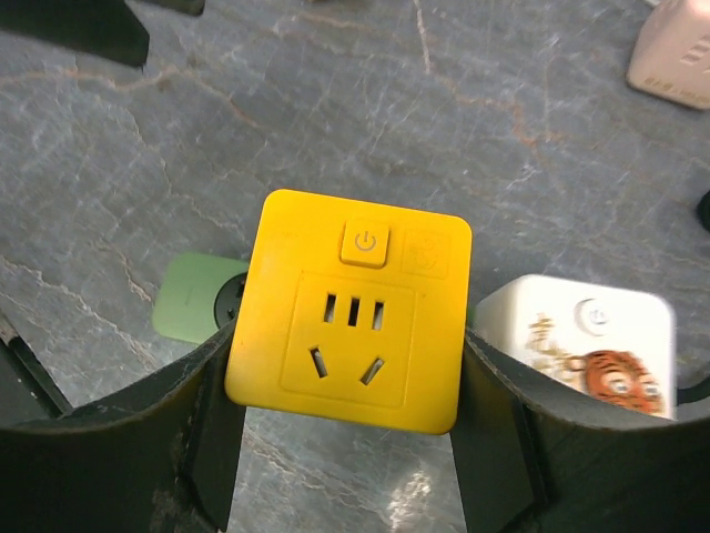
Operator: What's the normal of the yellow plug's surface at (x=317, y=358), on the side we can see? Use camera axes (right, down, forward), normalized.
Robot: [0.04, -0.30, -0.95]
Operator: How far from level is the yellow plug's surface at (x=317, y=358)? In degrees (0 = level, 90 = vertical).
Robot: 3°
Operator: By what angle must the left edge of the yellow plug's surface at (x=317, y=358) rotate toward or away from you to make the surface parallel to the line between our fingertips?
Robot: Turn it away from me by 2°
